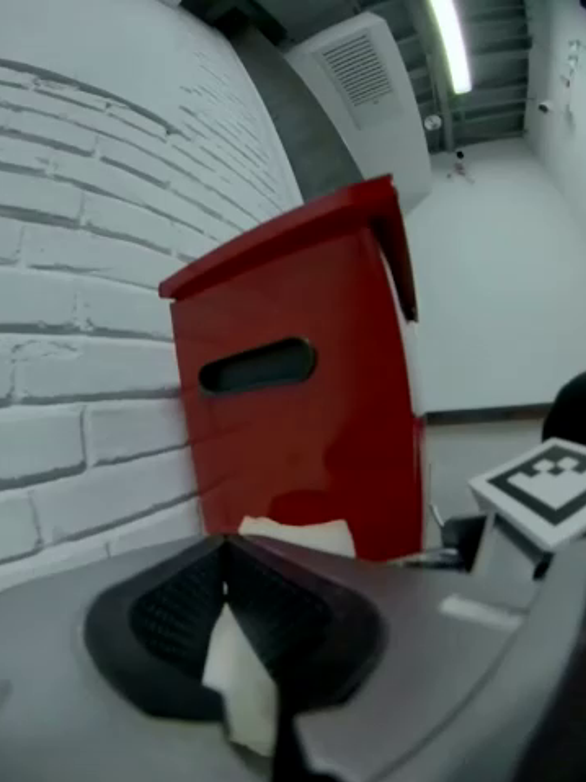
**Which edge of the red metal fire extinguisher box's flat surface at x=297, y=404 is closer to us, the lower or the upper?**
the upper edge

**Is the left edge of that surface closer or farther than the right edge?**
farther

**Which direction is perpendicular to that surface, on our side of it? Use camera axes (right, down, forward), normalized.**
(-0.40, 0.09, -0.91)

